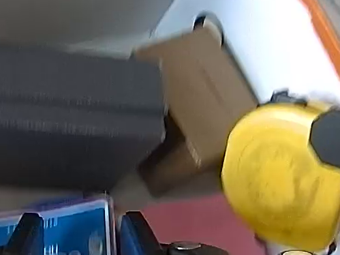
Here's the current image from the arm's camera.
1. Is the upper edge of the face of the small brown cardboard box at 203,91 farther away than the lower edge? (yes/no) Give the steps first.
Normal (right, down, forward): [0.38, -0.35, -0.86]
Result: Yes.
